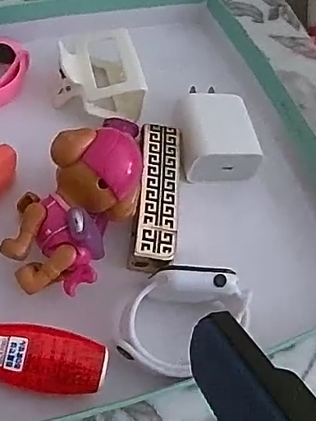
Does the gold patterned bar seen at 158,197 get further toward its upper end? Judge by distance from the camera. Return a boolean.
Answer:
True
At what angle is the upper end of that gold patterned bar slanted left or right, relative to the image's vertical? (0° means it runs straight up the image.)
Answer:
4 deg right.
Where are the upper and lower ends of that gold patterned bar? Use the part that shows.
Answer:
162,124 and 152,270
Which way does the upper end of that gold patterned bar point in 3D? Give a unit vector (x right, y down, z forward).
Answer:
x=0.06, y=-0.85, z=0.52
